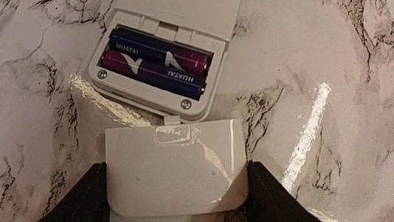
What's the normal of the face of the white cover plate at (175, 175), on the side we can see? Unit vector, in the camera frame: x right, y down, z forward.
[0.05, -0.18, -0.98]
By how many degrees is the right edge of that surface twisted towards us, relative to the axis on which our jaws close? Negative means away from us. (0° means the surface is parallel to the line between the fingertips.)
0
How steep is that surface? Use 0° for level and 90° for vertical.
2°
